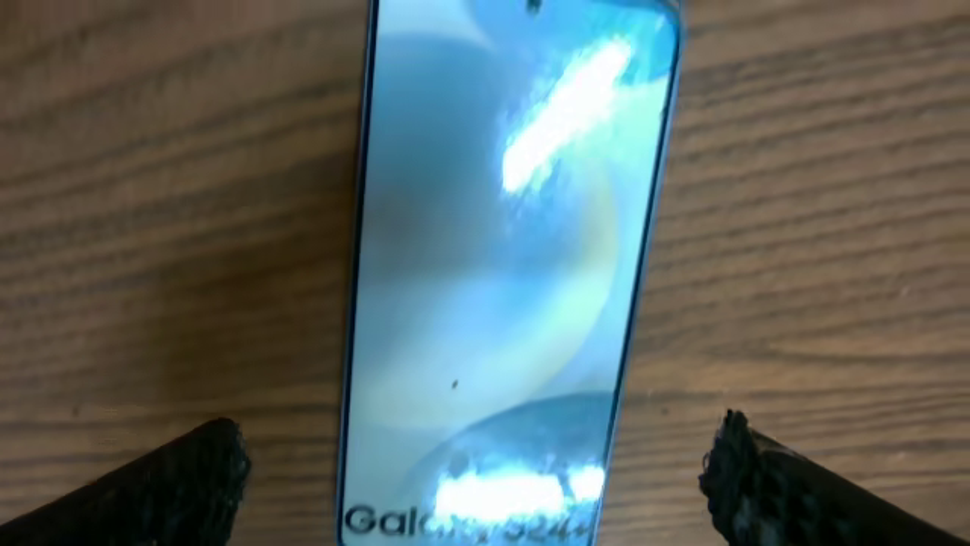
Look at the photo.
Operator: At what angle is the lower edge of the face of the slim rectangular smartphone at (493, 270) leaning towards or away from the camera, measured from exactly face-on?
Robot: away from the camera by 11 degrees
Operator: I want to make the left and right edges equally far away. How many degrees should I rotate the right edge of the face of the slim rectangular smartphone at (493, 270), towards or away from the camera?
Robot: turn it towards the camera by 4 degrees
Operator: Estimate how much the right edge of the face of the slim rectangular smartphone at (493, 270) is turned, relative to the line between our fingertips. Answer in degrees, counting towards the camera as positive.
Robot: -3
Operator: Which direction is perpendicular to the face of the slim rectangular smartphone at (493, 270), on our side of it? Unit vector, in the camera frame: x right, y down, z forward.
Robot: (0.05, 0.19, -0.98)
